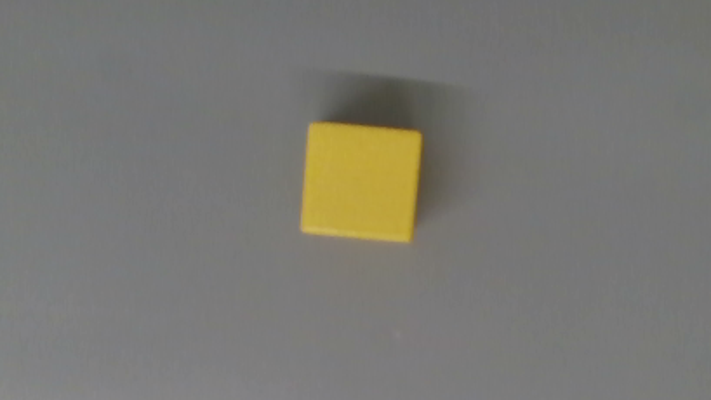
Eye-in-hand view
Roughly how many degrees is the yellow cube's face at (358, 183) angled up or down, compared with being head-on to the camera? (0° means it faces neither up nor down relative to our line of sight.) down by 4 degrees
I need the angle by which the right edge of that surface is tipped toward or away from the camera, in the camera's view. 0 degrees
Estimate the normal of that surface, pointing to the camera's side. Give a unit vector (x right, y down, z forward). (0.00, 0.09, -1.00)
